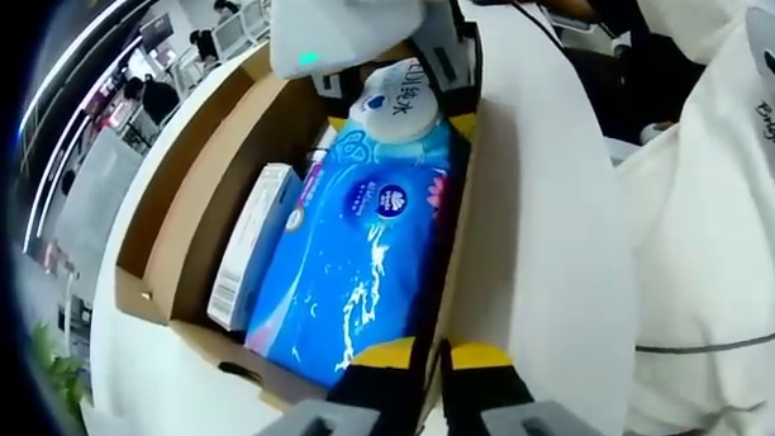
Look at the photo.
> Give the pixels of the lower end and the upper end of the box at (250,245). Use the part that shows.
(224,328) and (288,166)
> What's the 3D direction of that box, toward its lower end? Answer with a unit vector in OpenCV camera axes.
x=-0.24, y=0.86, z=-0.45
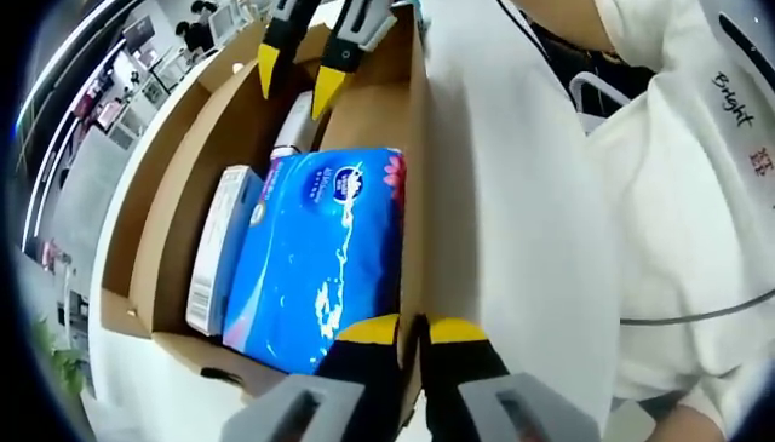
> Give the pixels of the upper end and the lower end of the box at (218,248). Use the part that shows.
(246,165) and (203,334)
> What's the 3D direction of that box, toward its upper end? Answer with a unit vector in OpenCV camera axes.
x=0.10, y=-0.92, z=0.38
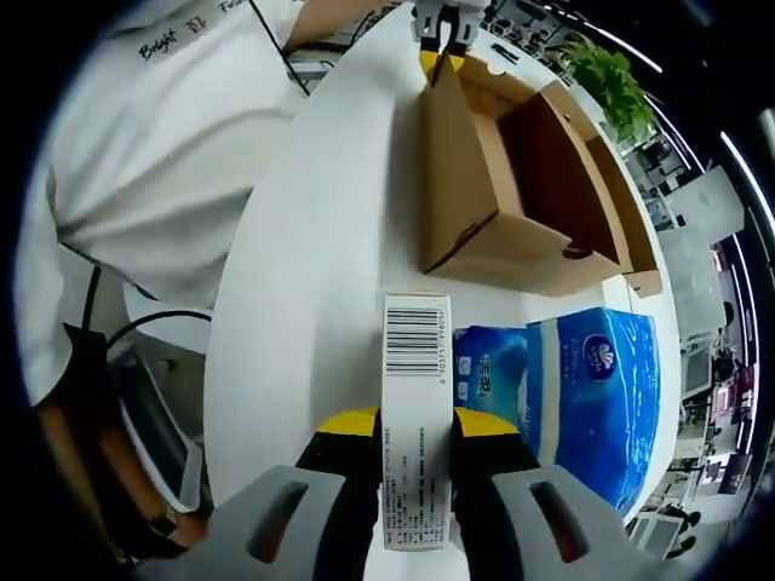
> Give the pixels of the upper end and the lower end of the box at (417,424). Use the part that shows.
(418,294) and (414,550)
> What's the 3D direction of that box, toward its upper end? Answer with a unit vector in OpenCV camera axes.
x=0.04, y=-0.94, z=0.35
